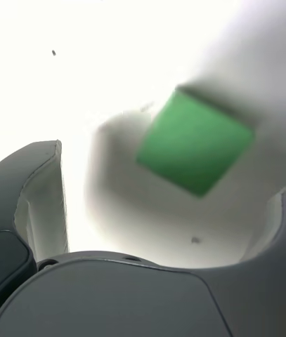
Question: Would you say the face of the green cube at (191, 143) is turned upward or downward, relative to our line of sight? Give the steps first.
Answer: Normal (right, down, forward): [-0.06, 0.29, -0.96]
Result: Down

